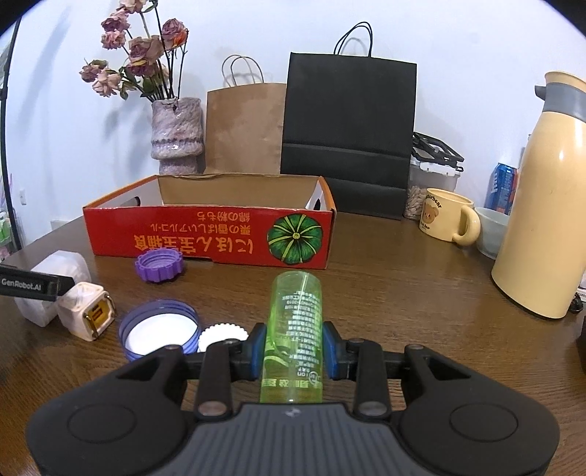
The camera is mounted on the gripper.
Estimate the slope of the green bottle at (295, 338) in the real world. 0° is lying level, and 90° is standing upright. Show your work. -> Ends: upper (299, 270); lower (291, 405)
Axis, lower to upper (right, down, forward): x=0.06, y=-0.72, z=0.69
Up: x=0.05, y=-0.92, z=-0.38
Result: 24°
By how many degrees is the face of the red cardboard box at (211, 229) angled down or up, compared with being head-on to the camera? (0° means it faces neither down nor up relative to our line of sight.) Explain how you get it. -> Normal (right, down, forward): x=-0.04, y=0.43, z=-0.90
Result: 25° down
